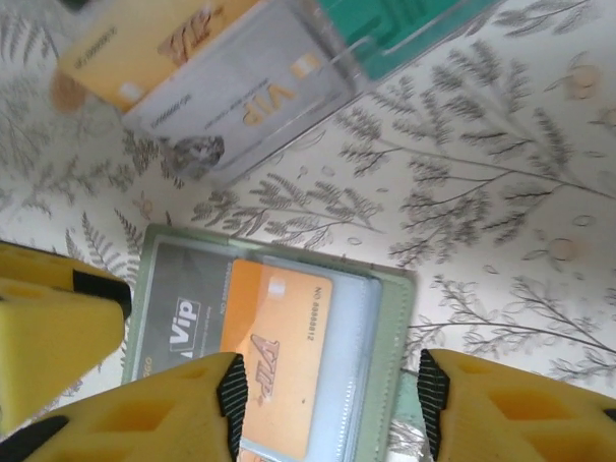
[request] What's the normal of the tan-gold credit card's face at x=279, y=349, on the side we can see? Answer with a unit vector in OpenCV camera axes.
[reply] [-0.41, -0.01, -0.91]
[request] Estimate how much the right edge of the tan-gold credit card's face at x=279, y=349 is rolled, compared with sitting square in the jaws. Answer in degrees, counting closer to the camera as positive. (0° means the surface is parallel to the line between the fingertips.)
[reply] 21
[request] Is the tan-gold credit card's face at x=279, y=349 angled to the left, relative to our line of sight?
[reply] Yes.
